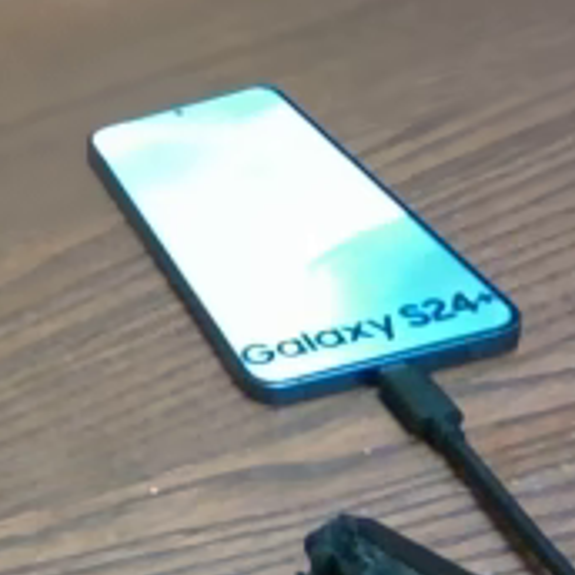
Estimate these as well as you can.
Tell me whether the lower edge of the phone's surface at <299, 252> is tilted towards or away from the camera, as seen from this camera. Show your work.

Normal (right, down, forward): [-0.02, -0.77, -0.64]
Result: Towards the camera

